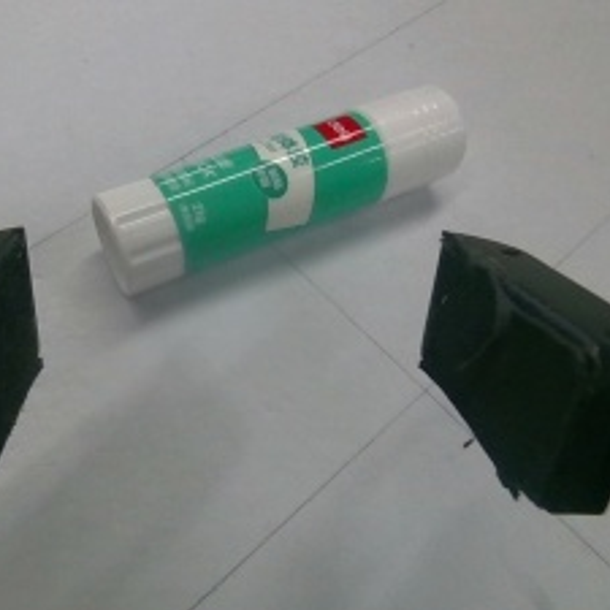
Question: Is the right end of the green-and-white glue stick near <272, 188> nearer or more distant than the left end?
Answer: more distant

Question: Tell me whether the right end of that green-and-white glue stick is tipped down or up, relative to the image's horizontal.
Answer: up

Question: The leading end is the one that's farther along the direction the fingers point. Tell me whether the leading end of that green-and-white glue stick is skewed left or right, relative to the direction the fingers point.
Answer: right

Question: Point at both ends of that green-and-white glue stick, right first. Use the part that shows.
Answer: <460, 119> and <105, 250>

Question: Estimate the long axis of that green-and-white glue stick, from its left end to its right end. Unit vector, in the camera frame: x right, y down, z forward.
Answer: [0.85, -0.36, 0.38]

